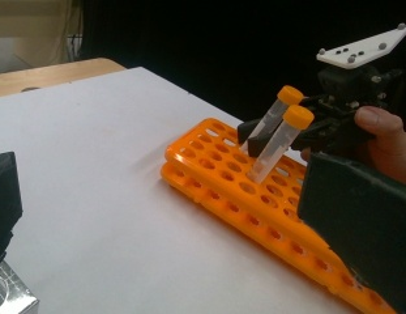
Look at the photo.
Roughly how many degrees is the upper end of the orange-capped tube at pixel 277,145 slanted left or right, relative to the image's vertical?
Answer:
36° right
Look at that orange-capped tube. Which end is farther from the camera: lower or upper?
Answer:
Lower
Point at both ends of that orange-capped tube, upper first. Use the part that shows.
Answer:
304,107 and 253,180
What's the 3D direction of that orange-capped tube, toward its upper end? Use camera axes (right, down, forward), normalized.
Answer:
x=0.34, y=-0.71, z=-0.62
